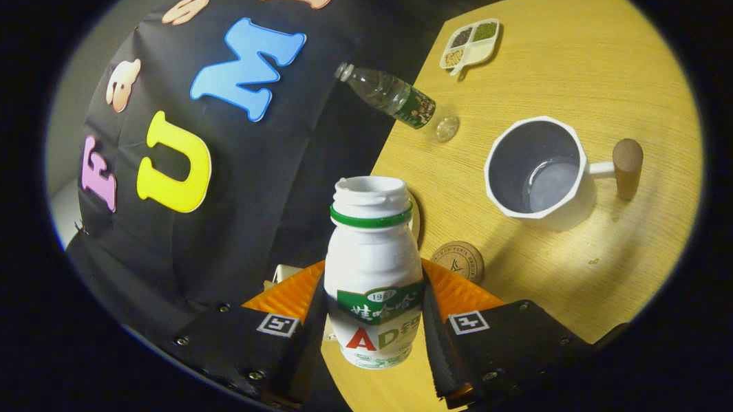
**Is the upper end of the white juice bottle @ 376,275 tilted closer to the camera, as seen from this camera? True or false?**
True

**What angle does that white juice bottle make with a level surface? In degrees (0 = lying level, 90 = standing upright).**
25°

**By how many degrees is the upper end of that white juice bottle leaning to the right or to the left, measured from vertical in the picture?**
6° left

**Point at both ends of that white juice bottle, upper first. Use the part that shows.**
368,176 and 387,369

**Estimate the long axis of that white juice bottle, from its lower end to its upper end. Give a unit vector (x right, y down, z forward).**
(-0.07, -0.98, -0.18)

